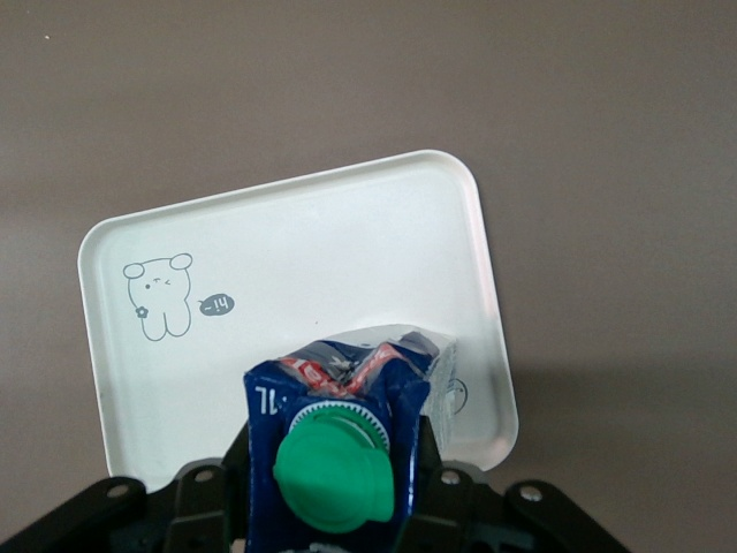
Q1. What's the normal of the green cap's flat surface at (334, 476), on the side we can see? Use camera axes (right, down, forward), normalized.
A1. [-0.15, 0.06, -0.99]

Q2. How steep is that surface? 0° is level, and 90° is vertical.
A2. 5°

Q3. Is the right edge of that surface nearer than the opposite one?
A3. Yes

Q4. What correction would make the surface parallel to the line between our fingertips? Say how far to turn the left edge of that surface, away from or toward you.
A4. Turn it toward me by 9°

